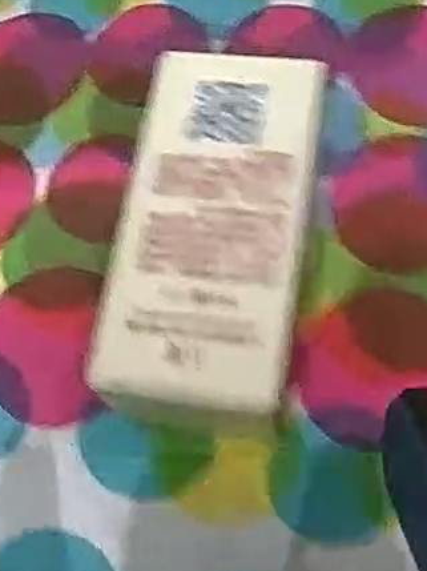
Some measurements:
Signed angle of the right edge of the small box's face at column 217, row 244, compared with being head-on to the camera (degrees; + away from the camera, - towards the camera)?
-8
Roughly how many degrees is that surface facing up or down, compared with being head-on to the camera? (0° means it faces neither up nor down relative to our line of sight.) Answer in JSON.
{"direction": "up", "degrees": 24}
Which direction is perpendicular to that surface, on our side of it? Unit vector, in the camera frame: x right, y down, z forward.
[-0.12, -0.36, -0.92]
